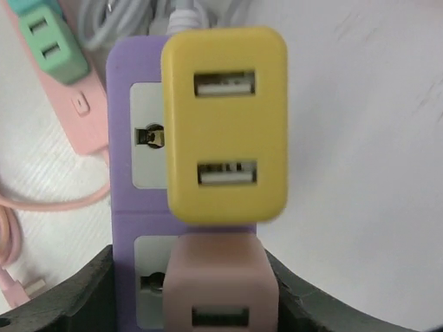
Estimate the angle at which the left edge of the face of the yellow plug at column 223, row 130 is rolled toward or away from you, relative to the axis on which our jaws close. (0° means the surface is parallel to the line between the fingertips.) Away by 2°
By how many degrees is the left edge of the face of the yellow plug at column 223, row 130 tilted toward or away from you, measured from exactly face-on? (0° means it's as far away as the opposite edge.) Toward by 3°
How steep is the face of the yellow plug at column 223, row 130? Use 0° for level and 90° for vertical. 3°
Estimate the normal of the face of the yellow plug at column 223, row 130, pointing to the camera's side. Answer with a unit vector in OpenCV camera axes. x=0.04, y=0.04, z=-1.00
